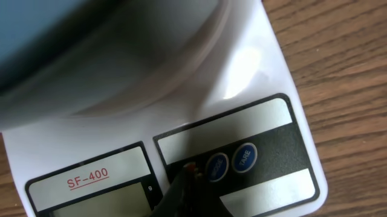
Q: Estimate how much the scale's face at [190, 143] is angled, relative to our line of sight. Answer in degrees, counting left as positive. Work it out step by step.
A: Normal (right, down, forward): (-0.06, 0.02, -1.00)
Result: 4
